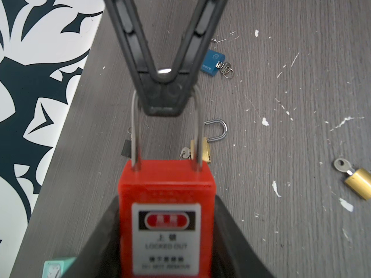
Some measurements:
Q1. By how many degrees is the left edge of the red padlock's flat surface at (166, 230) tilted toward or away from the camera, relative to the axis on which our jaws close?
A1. 1° away

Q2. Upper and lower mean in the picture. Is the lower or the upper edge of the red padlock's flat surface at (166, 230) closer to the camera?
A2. upper

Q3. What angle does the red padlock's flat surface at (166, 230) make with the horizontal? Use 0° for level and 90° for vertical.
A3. 45°

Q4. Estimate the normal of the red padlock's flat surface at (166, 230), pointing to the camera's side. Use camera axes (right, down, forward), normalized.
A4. (0.09, 0.29, -0.95)

